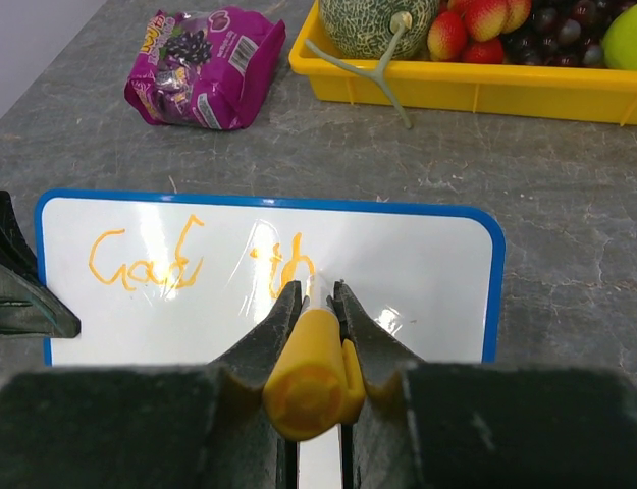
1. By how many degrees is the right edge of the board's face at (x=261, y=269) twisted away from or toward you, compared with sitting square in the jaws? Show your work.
Normal (right, down, forward): (-0.27, 0.10, -0.96)
Line between the fingertips: (1.00, -0.01, -0.01)
Result: 16 deg toward me
